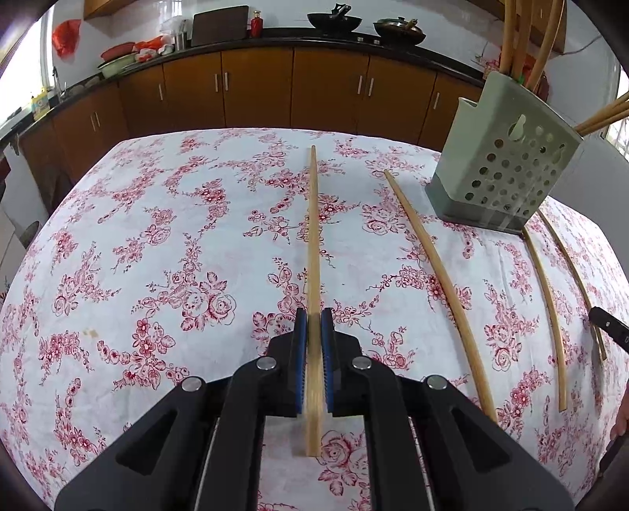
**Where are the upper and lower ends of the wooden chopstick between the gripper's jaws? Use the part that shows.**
313,145 and 314,456

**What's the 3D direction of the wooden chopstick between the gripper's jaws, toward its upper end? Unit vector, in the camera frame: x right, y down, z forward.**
[-0.01, -0.79, 0.61]

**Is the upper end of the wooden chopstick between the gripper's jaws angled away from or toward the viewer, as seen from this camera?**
away

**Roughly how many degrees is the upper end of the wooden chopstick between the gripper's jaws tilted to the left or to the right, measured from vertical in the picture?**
0 degrees

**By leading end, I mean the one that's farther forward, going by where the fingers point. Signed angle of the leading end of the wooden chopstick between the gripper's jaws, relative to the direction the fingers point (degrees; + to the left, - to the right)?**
0

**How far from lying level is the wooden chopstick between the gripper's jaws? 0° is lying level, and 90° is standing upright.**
1 degree

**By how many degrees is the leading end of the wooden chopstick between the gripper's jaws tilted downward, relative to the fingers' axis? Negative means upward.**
-37

